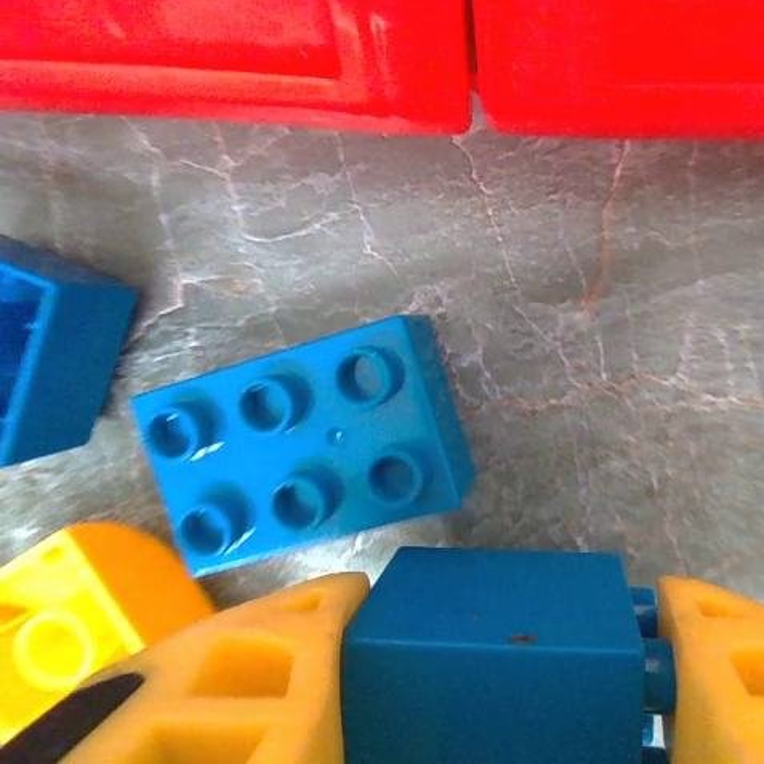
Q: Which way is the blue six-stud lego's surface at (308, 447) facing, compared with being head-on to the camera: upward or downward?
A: Down
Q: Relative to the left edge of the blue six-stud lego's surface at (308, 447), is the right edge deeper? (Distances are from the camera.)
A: No
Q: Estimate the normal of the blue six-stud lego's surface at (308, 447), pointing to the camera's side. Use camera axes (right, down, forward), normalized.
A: (-0.30, 0.11, -0.95)
